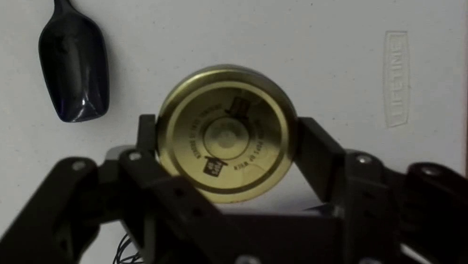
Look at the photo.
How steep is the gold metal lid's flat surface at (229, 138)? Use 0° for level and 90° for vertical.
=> 5°.
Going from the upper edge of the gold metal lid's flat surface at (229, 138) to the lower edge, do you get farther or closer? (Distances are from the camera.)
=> Farther.
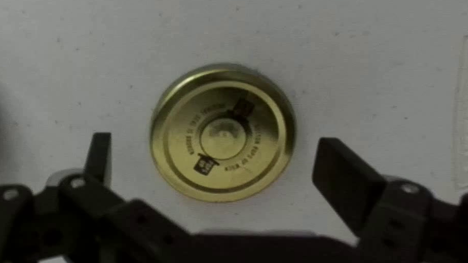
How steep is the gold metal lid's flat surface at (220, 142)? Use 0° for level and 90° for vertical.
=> 3°.
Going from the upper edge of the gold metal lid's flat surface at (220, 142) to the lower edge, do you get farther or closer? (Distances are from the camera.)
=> Farther.
